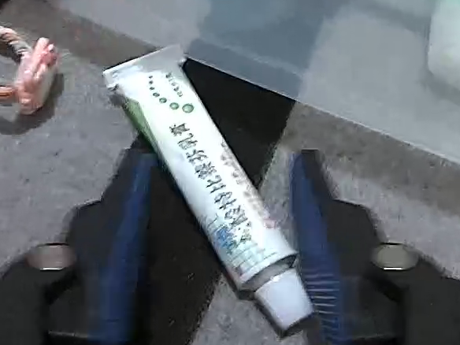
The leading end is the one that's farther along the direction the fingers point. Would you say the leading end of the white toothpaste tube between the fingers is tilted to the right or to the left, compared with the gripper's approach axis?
Left.
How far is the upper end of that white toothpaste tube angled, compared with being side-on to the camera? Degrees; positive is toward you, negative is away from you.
-16
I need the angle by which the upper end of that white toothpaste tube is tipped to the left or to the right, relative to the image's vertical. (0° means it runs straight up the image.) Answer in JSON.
{"direction": "left", "degrees": 31}
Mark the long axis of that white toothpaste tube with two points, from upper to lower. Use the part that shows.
136,53 and 301,325
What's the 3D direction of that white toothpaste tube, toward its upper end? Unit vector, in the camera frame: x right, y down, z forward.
[-0.51, -0.82, 0.27]
